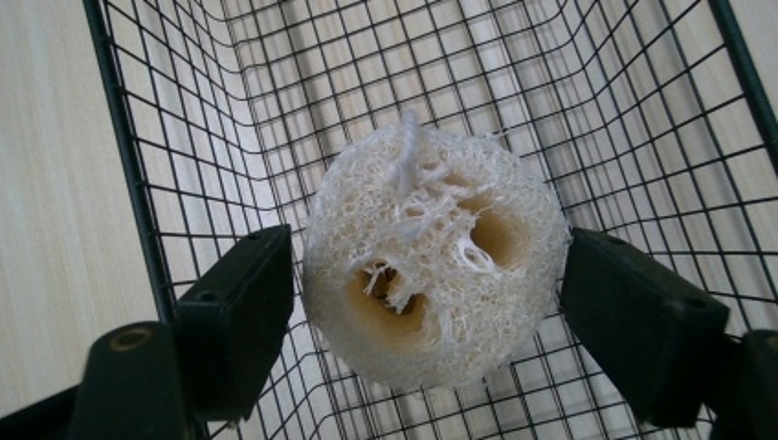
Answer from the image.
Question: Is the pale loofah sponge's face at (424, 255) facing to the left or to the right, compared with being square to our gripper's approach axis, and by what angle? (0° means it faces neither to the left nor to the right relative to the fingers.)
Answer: 1° right.

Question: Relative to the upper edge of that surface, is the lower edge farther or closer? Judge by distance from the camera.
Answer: Farther.

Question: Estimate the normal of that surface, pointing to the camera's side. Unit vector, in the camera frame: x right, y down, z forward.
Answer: (0.03, 0.21, -0.98)

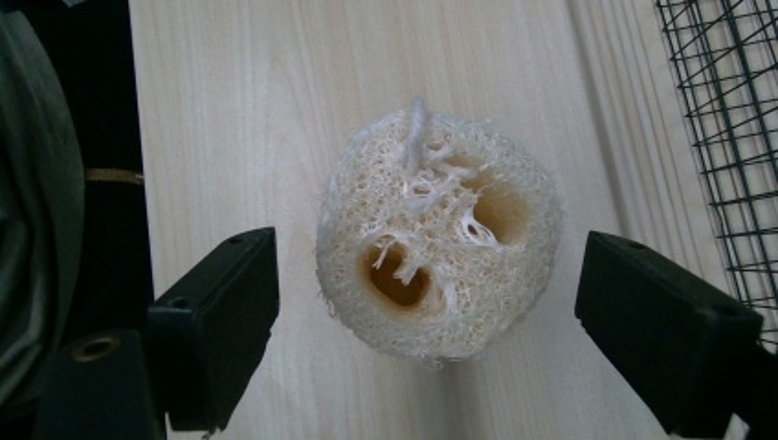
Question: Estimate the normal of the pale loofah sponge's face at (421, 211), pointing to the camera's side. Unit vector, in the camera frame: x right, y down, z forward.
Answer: (0.01, 0.08, -1.00)

